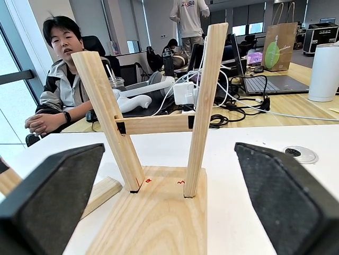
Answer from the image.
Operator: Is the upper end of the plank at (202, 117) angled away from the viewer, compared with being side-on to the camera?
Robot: no
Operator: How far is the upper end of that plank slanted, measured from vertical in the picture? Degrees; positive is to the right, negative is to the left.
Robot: 10
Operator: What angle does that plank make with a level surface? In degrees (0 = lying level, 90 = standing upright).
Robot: 76°
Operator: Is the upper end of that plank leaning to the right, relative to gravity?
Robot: yes
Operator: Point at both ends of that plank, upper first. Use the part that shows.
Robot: (218, 22) and (188, 197)
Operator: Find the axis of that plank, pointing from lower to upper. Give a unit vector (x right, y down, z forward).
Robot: [0.09, -0.94, -0.32]
